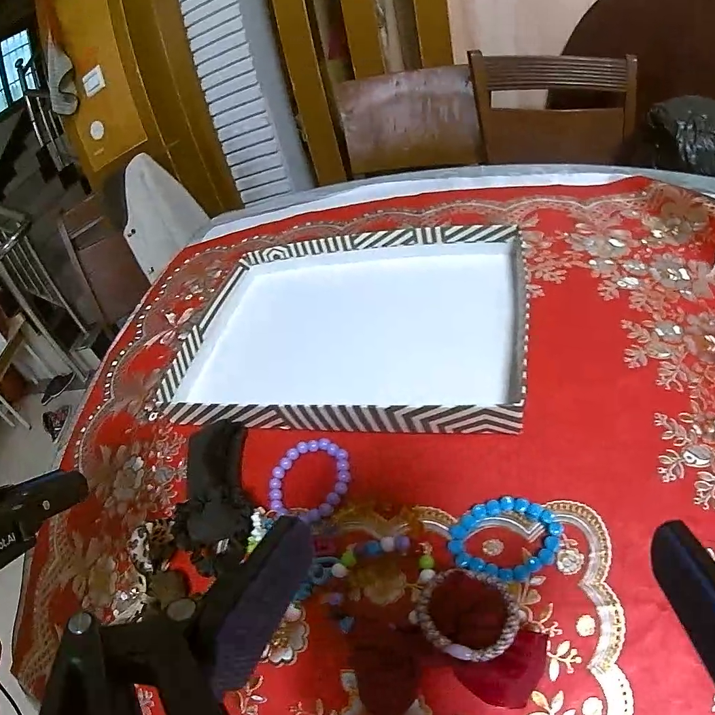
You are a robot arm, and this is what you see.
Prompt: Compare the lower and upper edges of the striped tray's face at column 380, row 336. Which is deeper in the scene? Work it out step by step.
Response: Normal (right, down, forward): [-0.29, -0.66, -0.69]
Result: upper

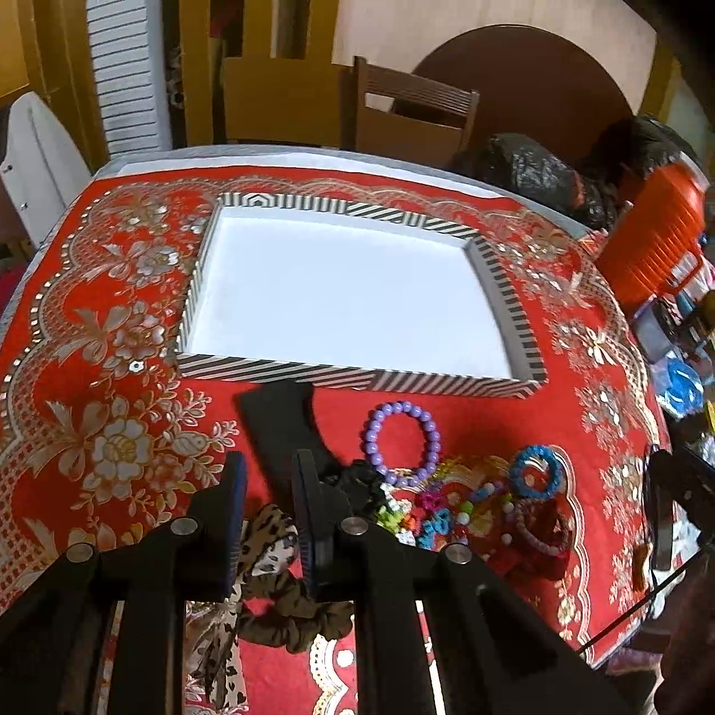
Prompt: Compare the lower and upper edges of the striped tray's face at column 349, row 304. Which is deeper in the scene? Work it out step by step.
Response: Normal (right, down, forward): [0.26, -0.53, -0.81]
Result: upper

